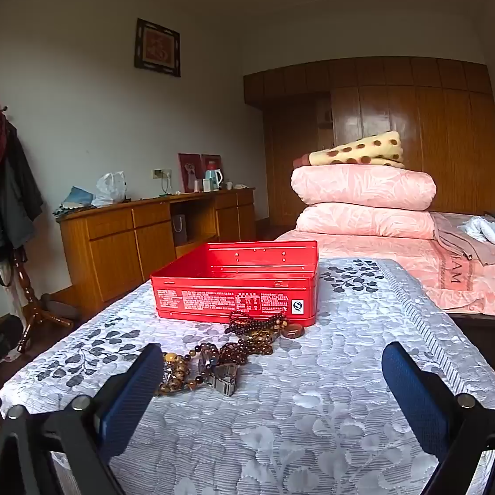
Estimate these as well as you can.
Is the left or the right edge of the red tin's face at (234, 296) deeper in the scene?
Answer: The left edge.
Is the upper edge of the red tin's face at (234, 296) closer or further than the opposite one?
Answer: Closer.
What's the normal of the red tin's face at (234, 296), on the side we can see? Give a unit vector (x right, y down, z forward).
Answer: [-0.26, 0.22, -0.94]
